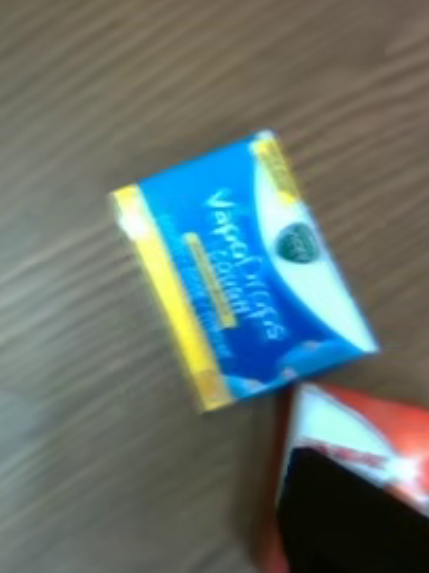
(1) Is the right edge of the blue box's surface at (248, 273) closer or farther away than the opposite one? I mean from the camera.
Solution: farther away
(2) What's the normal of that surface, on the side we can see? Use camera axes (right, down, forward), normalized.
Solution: (0.17, -0.09, -0.98)
